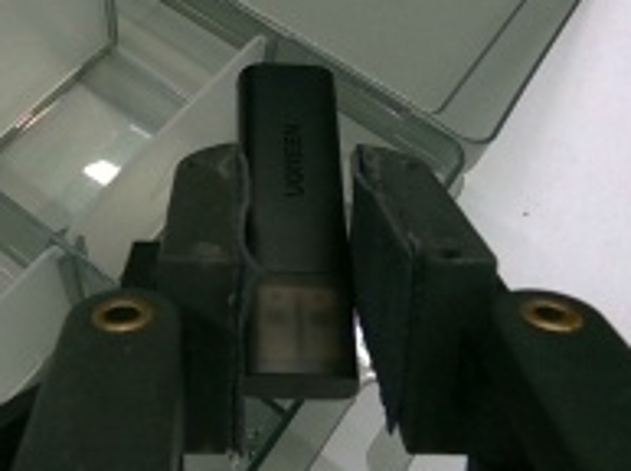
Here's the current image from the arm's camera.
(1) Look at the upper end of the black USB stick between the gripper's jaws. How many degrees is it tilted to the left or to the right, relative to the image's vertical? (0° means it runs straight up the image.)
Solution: 5 degrees left
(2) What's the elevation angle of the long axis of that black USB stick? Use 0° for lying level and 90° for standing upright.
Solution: 2 degrees
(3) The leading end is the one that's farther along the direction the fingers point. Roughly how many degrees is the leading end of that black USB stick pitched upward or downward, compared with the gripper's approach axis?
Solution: 41 degrees up
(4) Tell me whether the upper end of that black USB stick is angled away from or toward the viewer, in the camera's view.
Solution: away
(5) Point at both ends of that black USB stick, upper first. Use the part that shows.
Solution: column 280, row 65 and column 309, row 398
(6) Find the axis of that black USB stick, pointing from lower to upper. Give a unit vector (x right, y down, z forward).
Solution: x=-0.09, y=-0.90, z=0.42
